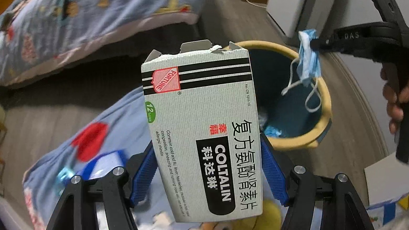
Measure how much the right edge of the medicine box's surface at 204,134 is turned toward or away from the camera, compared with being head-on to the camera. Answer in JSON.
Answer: {"direction": "toward", "degrees": 2}
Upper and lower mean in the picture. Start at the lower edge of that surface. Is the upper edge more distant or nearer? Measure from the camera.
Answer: Nearer.
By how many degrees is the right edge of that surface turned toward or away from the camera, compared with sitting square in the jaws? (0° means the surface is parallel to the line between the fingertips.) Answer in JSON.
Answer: {"direction": "toward", "degrees": 1}
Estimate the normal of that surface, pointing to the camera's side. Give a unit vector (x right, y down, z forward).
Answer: [-0.04, 0.09, -1.00]
